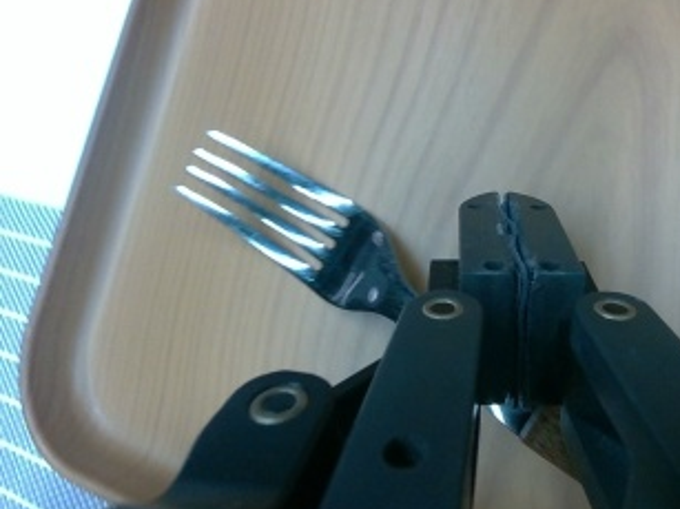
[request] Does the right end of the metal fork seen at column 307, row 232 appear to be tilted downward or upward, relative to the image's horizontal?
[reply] down
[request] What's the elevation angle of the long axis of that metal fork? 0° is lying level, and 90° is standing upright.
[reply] 1 degree
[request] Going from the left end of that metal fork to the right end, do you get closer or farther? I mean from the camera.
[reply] closer
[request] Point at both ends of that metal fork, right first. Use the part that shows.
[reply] column 407, row 305 and column 193, row 149
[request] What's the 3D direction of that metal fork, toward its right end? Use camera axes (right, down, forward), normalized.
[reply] [0.69, 0.52, -0.51]
